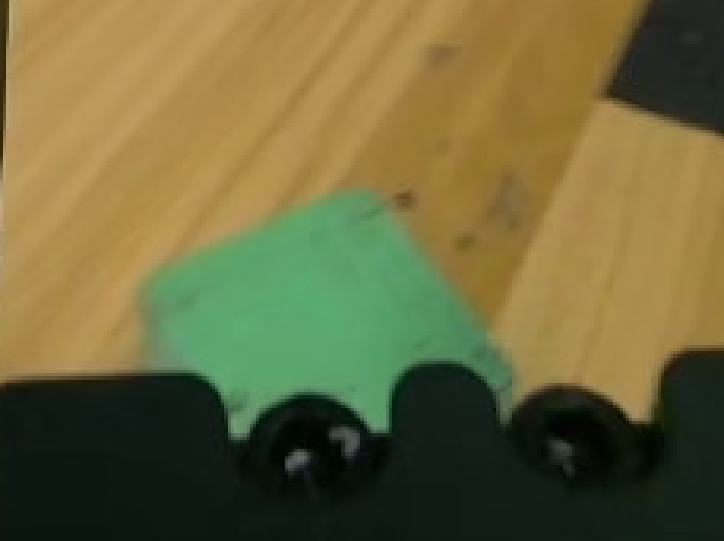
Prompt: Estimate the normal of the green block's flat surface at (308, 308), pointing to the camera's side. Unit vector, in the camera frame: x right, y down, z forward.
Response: (0.09, -0.63, -0.77)

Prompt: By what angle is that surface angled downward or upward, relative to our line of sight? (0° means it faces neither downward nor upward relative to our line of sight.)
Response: 37° up

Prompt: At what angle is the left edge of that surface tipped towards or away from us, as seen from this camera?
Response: 5° towards

